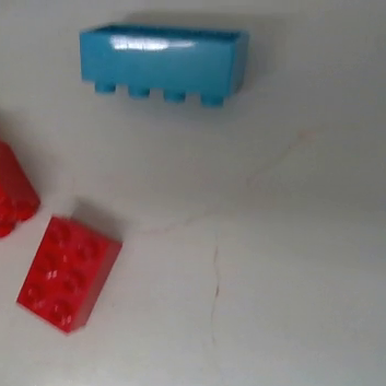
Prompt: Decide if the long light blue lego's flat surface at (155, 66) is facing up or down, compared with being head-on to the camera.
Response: Down

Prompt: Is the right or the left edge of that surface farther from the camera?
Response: Left

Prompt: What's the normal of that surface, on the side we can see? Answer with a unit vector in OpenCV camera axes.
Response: x=-0.28, y=0.37, z=-0.89

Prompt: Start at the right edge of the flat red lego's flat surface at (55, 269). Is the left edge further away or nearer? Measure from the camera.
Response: Further away

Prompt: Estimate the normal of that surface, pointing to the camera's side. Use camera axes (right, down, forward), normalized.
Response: x=-0.19, y=-0.11, z=-0.98

